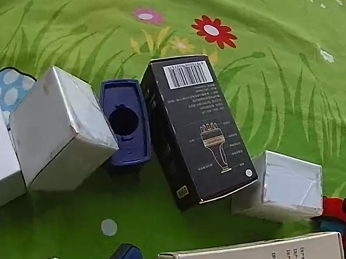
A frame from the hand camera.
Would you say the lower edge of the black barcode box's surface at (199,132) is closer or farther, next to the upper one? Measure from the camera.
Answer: closer
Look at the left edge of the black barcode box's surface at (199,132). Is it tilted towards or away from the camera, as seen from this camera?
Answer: towards the camera
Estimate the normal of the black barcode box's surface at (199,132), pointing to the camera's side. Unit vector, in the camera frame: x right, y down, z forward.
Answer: [0.25, -0.36, -0.90]
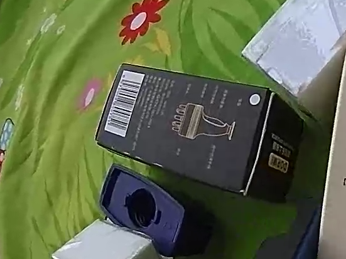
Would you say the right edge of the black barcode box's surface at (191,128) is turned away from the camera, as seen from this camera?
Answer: nope
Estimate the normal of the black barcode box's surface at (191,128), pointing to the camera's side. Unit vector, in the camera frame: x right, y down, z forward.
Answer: [-0.59, -0.25, -0.77]
